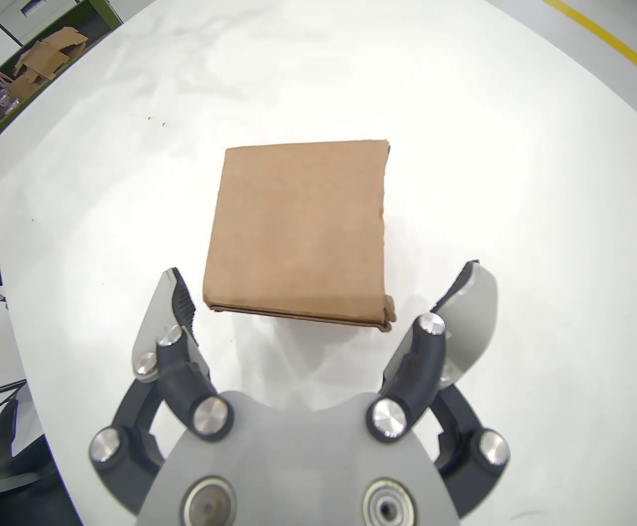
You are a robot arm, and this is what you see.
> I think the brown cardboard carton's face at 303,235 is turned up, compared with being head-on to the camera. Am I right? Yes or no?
yes
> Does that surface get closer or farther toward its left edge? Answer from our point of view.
farther
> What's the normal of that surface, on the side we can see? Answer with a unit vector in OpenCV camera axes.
x=-0.10, y=-0.17, z=-0.98
